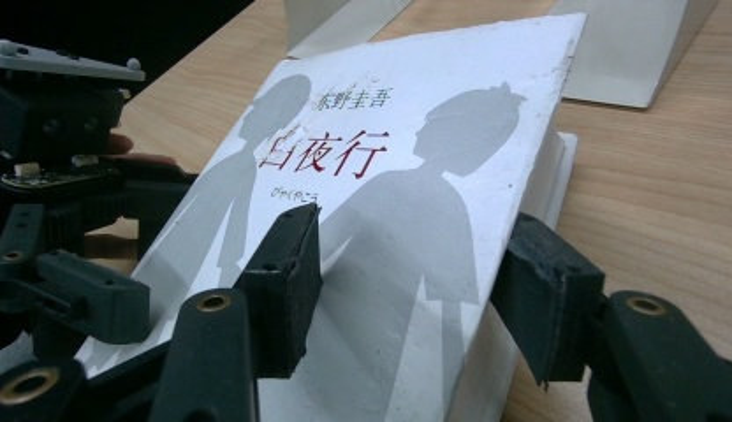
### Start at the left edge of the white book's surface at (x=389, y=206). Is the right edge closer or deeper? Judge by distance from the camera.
closer

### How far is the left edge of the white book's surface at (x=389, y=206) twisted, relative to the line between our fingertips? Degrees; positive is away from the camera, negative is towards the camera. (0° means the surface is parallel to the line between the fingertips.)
25

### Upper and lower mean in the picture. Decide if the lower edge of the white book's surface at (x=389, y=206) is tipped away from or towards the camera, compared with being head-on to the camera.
towards

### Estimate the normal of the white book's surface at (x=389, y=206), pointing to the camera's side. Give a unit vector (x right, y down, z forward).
x=-0.43, y=-0.53, z=-0.73

